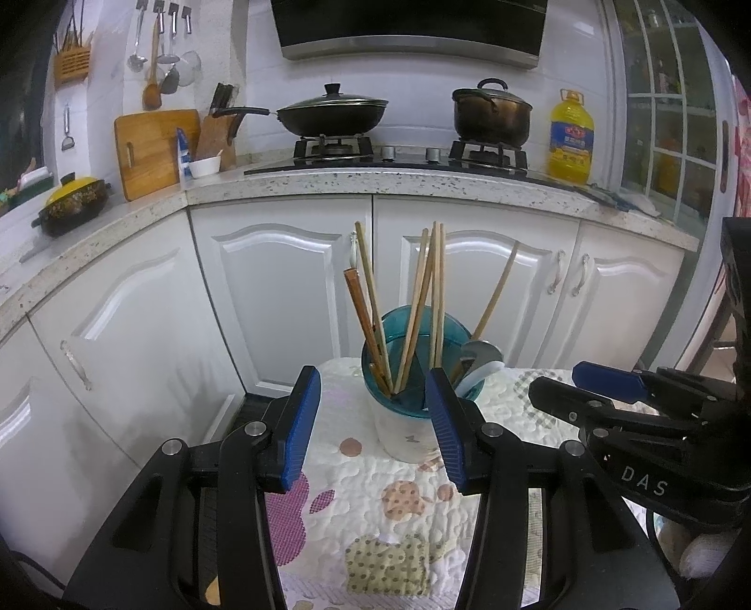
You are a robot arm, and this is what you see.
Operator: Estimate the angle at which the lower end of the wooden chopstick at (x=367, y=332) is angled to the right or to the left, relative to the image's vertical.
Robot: right by 15 degrees
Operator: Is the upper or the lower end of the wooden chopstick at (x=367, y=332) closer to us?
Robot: upper
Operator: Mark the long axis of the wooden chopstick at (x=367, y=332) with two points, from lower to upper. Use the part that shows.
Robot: (x=385, y=396) and (x=350, y=268)
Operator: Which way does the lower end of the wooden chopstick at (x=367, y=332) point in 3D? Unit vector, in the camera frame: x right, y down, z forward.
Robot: [0.22, 0.87, 0.44]
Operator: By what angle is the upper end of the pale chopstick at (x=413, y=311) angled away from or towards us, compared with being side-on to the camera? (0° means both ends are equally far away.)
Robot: towards by 7 degrees
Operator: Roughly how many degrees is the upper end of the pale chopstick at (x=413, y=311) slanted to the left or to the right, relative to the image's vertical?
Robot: right by 10 degrees
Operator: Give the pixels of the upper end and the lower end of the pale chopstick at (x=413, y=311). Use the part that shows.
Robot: (x=427, y=228) and (x=396, y=392)
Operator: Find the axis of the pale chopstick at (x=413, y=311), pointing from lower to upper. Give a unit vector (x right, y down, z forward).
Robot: [0.17, -0.98, -0.11]
